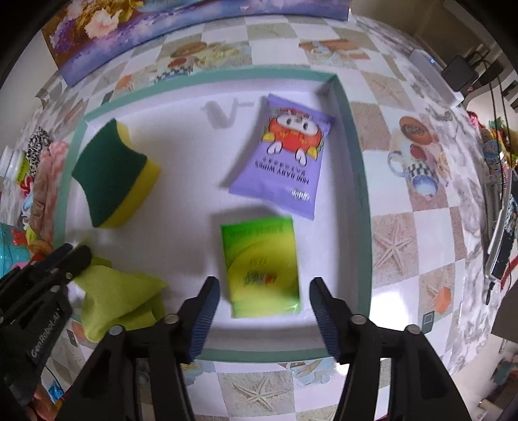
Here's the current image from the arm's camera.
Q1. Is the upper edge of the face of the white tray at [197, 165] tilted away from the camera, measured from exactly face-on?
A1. yes

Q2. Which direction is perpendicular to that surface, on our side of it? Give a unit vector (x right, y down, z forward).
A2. (-0.04, -0.18, -0.98)

